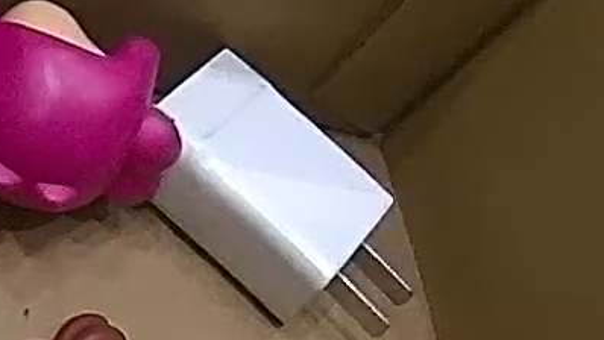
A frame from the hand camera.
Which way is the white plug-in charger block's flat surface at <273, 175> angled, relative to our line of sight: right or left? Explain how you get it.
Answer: Normal (right, down, forward): [0.50, -0.53, -0.68]
Result: Right
